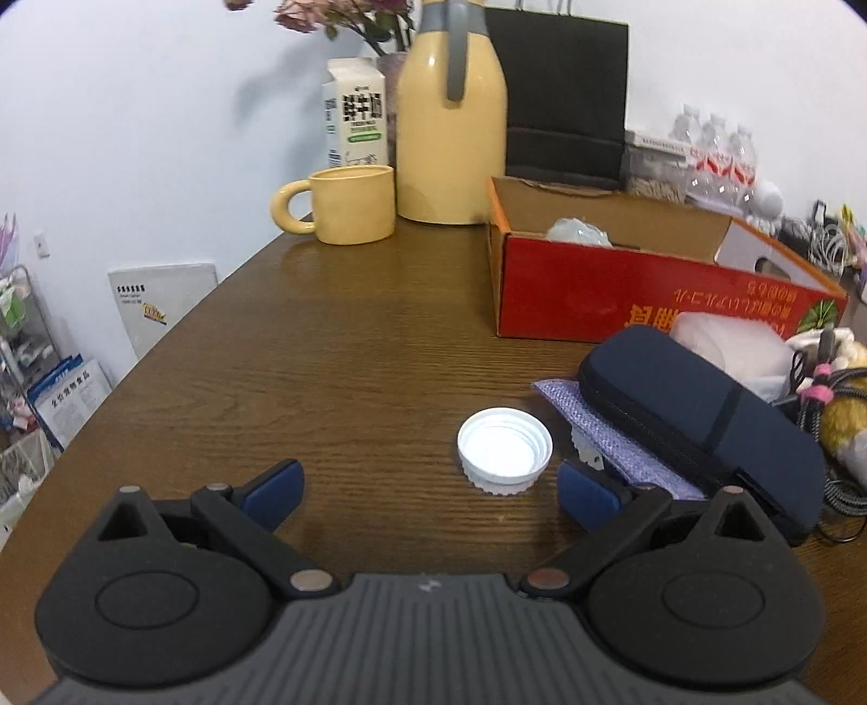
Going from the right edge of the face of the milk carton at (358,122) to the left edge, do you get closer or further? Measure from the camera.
Closer
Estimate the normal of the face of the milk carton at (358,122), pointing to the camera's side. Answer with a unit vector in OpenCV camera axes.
[0.45, 0.47, -0.76]
